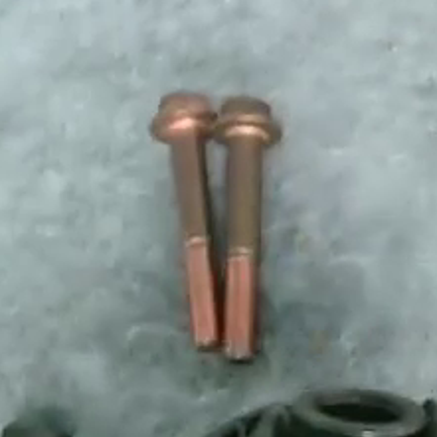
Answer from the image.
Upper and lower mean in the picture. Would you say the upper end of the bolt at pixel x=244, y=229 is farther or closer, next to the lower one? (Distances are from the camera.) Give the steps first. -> Ends: upper x=248, y=97; lower x=239, y=360
Axis, lower to upper (right, down, forward): (0.05, -0.91, 0.41)
Result: farther
